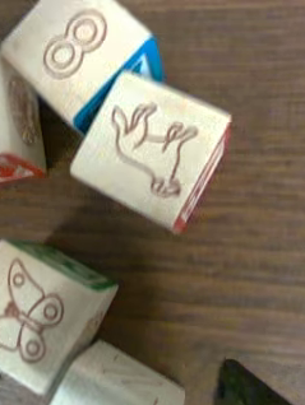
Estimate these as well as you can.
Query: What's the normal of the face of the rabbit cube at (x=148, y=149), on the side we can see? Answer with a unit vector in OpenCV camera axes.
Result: (-0.12, -0.11, -0.99)
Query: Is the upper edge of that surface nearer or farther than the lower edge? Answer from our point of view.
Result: farther
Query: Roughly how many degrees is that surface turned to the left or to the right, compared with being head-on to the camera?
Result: left by 8°
